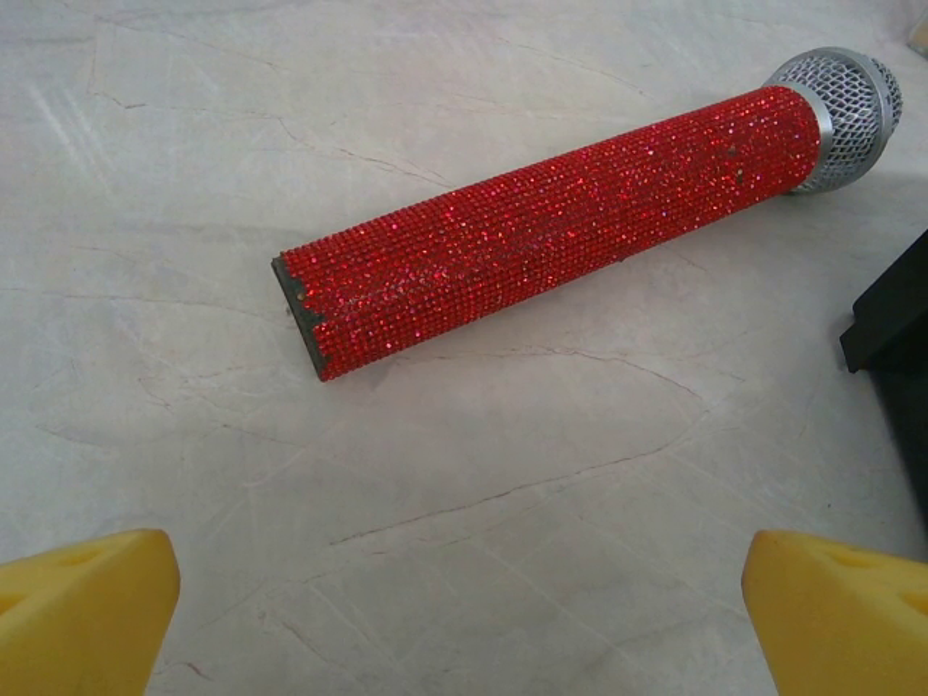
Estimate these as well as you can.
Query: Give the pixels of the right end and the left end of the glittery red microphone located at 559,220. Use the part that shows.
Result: 899,91 and 295,320
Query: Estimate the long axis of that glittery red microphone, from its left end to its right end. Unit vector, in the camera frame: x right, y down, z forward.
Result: [0.89, -0.38, 0.26]
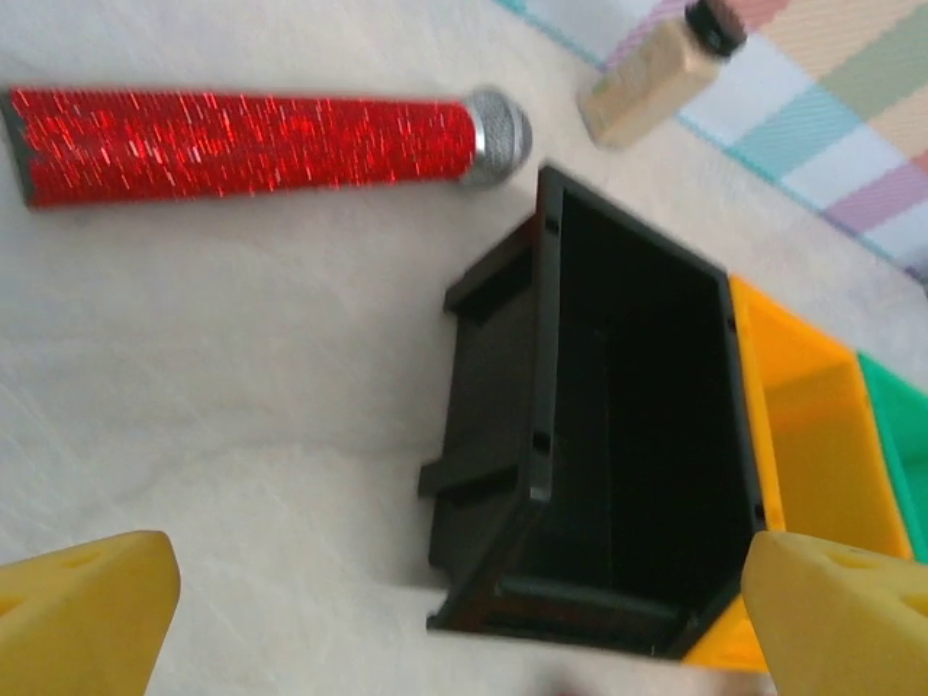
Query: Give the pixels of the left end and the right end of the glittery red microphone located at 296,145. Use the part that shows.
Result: 11,149 and 530,143
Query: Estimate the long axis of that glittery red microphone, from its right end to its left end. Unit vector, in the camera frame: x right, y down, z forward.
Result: [-0.77, 0.22, -0.60]
